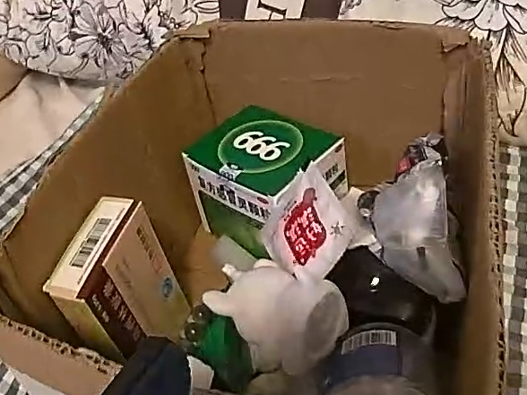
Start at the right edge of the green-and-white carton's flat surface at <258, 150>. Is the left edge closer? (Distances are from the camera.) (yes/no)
no
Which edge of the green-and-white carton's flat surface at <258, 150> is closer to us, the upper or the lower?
lower
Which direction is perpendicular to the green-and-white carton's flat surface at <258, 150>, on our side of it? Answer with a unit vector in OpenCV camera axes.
x=-0.17, y=-0.72, z=-0.67
